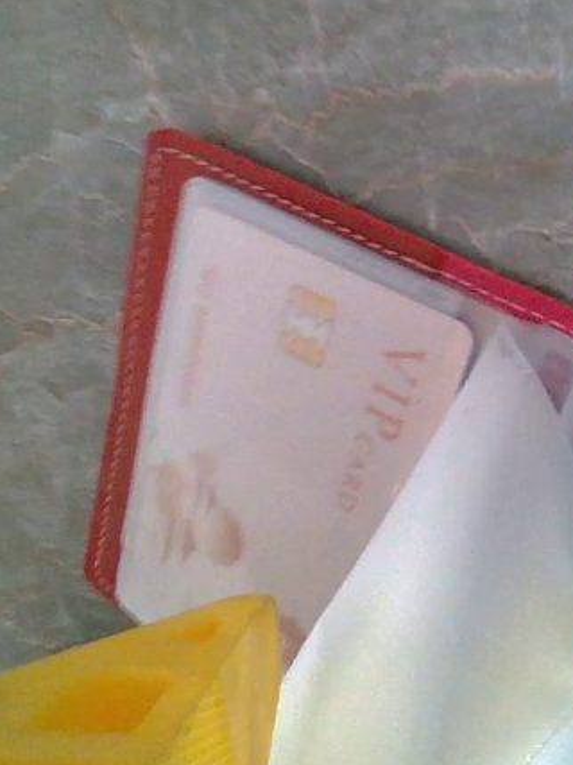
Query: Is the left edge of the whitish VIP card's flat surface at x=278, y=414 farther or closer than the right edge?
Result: farther
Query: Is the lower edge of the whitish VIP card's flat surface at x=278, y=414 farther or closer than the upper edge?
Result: farther
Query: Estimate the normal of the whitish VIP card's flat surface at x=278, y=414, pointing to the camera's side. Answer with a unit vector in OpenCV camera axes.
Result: x=-0.65, y=0.17, z=-0.74
